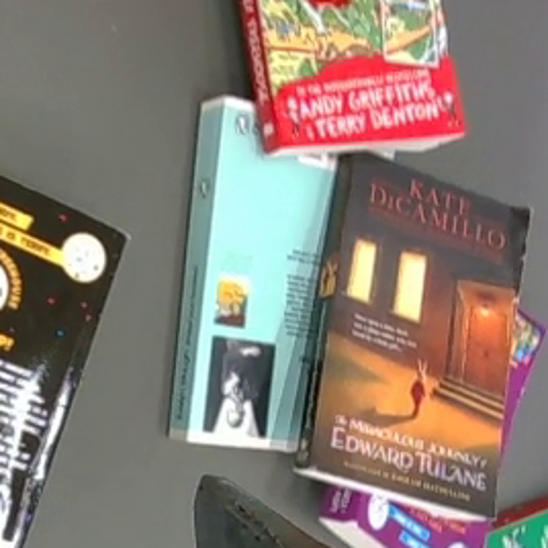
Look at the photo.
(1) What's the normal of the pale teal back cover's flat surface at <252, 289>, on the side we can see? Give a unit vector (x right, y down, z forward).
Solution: [0.61, -0.09, -0.79]
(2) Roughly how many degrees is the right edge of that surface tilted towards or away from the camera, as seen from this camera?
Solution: 37° away from the camera
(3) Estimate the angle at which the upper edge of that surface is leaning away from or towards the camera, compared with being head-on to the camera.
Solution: 5° away from the camera
